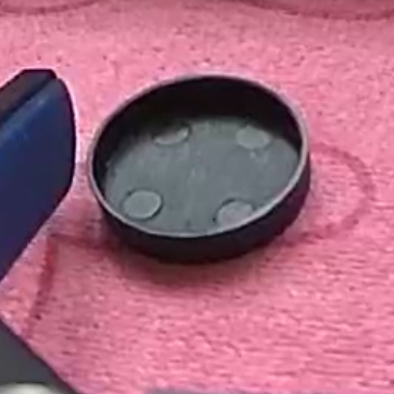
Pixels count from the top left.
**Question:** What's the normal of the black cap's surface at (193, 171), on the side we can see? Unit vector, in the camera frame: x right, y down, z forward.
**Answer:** (-0.18, -0.61, -0.77)

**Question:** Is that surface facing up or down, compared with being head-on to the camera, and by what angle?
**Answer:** Up by 40°.

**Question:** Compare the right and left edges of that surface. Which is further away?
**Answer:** Left.

